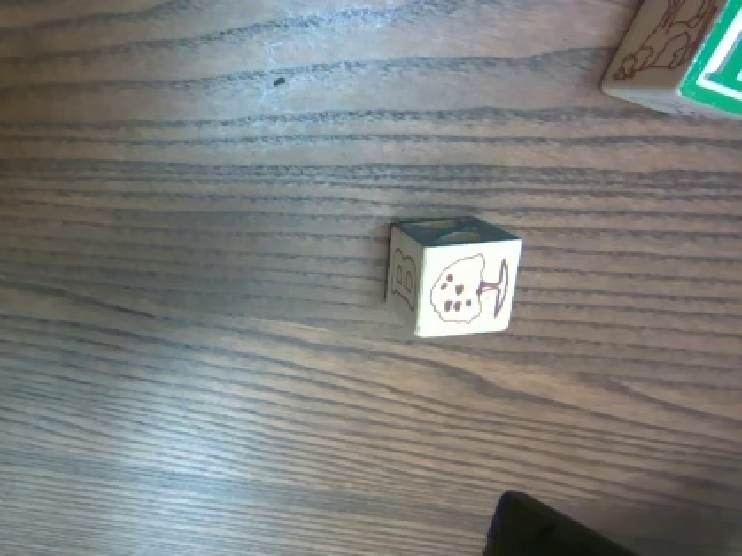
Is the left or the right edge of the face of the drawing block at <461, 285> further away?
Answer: Right.
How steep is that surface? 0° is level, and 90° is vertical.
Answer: 1°.
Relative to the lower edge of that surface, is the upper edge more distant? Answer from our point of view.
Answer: No.
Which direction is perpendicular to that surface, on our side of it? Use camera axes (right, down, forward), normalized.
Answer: x=0.31, y=0.33, z=-0.89
